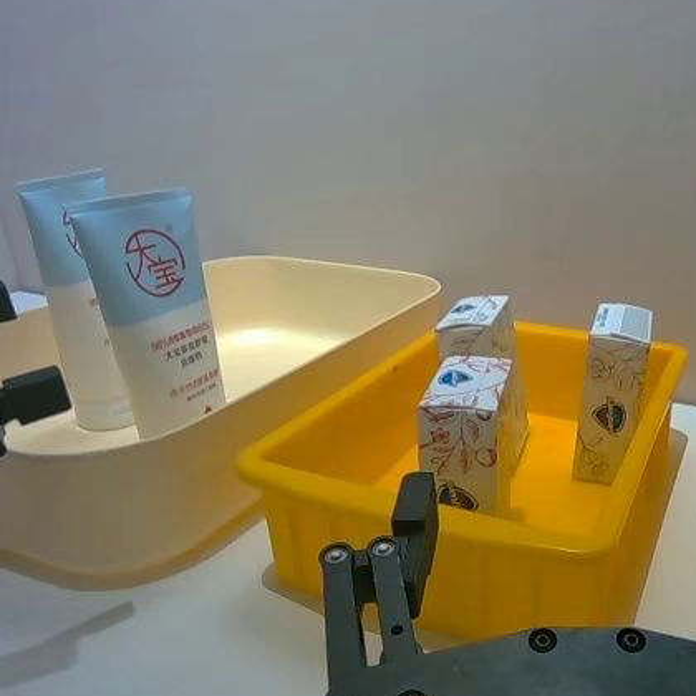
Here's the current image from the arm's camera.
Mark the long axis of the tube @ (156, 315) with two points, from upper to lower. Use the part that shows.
(125, 194) and (186, 429)
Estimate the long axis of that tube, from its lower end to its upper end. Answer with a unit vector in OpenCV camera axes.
[-0.10, -0.90, -0.42]
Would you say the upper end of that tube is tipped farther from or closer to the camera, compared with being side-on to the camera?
Closer to the camera.
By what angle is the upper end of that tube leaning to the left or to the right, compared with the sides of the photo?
To the left by 15°.
